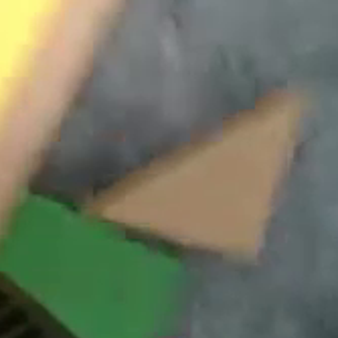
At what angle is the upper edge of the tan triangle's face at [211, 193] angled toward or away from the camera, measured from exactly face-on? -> 12° toward
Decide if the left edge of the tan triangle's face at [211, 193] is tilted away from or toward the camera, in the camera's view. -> toward
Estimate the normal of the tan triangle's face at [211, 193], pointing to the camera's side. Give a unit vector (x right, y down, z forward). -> (0.34, 0.17, -0.92)
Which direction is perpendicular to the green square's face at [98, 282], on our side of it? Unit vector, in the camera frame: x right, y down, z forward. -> (0.38, 0.19, -0.90)
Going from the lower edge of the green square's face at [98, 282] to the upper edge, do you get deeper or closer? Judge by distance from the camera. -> closer
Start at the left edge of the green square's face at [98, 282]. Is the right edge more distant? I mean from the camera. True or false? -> true
